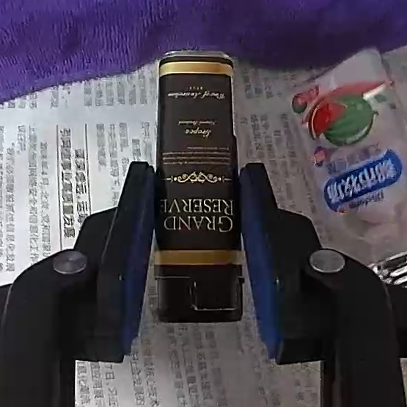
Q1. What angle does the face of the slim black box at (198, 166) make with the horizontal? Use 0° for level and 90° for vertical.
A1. 11 deg

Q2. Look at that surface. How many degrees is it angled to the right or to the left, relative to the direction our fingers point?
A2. Left by 3 deg

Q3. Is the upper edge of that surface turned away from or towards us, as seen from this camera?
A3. Away

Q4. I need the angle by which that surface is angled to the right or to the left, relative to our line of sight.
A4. Left by 1 deg

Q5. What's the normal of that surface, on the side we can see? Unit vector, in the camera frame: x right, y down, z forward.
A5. [0.00, -0.15, -0.99]

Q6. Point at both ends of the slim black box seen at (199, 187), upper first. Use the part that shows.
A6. (195, 51) and (203, 323)

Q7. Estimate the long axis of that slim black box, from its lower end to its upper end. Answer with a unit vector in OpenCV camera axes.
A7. [-0.03, -0.99, 0.14]

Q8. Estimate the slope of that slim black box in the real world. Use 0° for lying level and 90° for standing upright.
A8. 3 deg

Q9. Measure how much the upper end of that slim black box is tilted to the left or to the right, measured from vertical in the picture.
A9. Left by 2 deg

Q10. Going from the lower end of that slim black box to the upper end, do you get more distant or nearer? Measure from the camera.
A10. More distant

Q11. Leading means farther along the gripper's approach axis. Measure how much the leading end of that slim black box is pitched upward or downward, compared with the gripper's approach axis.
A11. Up by 49 deg

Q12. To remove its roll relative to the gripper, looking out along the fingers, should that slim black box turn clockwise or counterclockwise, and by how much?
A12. Turn it CW by 2 deg

